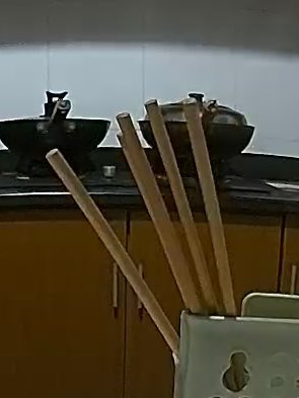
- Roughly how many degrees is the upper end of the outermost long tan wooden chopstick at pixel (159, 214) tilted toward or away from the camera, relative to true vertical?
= 17° toward the camera.
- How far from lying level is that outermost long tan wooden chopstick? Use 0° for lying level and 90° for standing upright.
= 63°.
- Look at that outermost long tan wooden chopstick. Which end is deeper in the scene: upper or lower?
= The lower end.
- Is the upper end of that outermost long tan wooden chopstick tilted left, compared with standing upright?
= Yes.
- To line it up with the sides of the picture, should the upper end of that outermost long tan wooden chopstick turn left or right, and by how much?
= Turn it 21° right.
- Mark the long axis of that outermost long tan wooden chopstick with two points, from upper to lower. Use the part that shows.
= (118, 114) and (196, 315)
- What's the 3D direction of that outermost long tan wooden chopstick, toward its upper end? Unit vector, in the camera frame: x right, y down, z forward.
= (-0.33, -0.88, -0.35)
